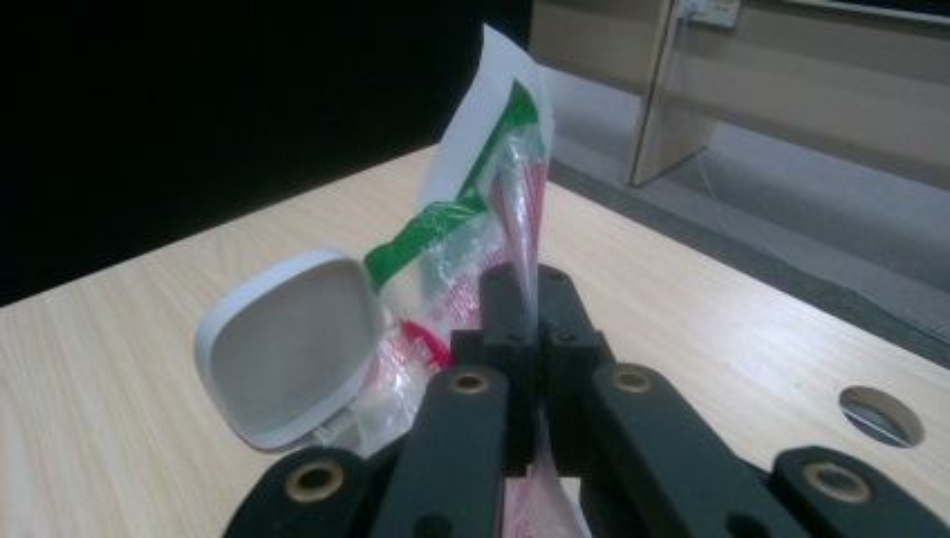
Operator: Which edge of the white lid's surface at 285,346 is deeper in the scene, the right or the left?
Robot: The right edge.
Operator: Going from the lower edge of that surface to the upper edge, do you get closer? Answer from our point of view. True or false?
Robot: True.
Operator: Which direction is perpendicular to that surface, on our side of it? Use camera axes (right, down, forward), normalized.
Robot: x=0.78, y=0.41, z=-0.48
